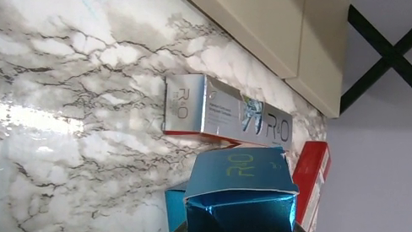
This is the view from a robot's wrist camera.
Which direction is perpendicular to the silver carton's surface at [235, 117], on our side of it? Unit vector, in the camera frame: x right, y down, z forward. x=0.79, y=0.02, z=-0.61
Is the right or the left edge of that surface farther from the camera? right
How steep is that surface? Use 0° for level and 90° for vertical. 2 deg
